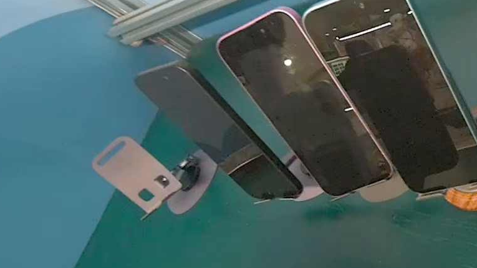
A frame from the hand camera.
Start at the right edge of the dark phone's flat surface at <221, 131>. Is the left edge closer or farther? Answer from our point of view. Farther
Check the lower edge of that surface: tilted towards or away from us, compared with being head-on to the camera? Away
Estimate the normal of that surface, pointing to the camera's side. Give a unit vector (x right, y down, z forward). x=-0.56, y=0.66, z=-0.51
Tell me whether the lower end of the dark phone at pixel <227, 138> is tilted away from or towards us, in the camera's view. Away
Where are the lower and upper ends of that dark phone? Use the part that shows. <290, 203> and <155, 64>
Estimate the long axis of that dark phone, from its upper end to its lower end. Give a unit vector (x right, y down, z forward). x=0.61, y=0.74, z=0.29
